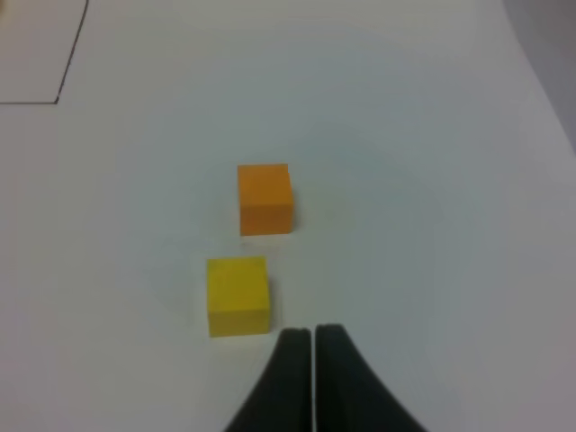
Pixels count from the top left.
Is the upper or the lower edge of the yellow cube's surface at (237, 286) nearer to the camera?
the lower edge
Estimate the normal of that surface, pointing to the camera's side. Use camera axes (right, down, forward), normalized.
(0.13, -0.59, -0.80)
